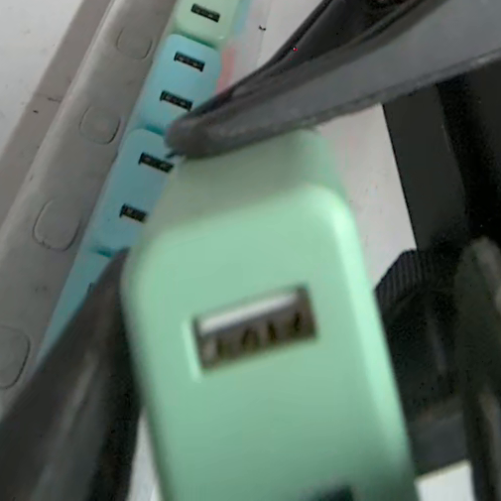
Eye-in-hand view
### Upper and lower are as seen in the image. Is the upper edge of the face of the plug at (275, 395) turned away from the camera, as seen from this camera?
no

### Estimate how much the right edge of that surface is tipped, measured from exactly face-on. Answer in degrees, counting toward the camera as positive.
1

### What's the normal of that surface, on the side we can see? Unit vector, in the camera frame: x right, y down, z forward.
x=-0.05, y=0.29, z=-0.96

